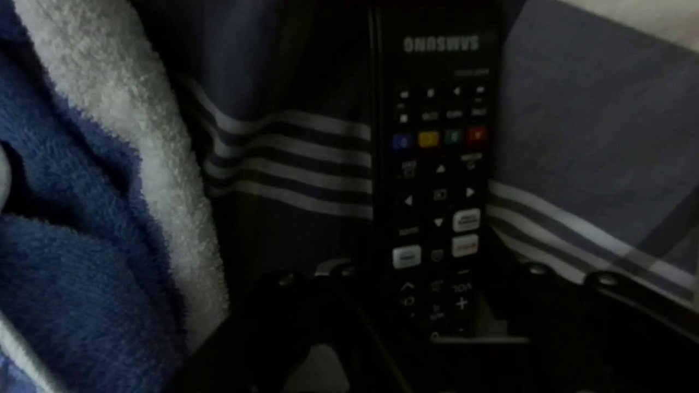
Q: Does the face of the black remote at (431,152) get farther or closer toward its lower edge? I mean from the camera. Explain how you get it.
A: Normal (right, down, forward): x=0.12, y=0.33, z=-0.94
Result: farther
